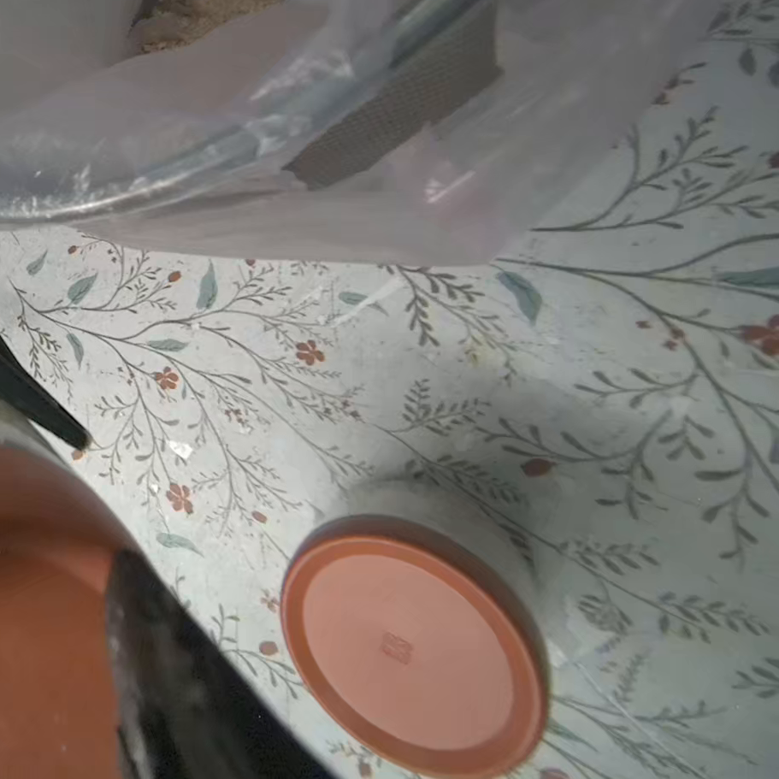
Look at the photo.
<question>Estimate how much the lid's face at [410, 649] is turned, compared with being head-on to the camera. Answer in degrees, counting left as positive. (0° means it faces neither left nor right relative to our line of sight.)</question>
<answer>8</answer>
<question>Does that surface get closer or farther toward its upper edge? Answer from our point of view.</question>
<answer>closer</answer>
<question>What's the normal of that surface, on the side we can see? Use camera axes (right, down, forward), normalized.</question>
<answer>(-0.08, 0.13, -0.99)</answer>
